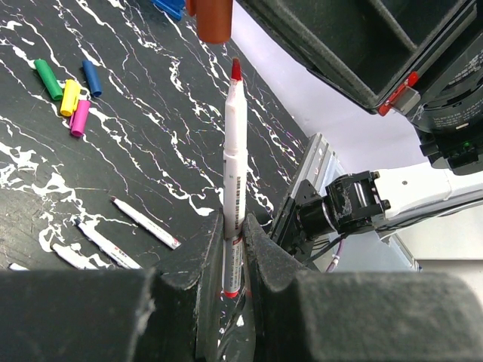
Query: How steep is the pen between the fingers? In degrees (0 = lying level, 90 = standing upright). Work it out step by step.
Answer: Ends: lower (232,297); upper (237,58)
Axis, upper to lower (right, down, forward): (-0.03, 0.83, 0.56)
Up: (0.68, -0.38, -0.62)
Result: 43 degrees
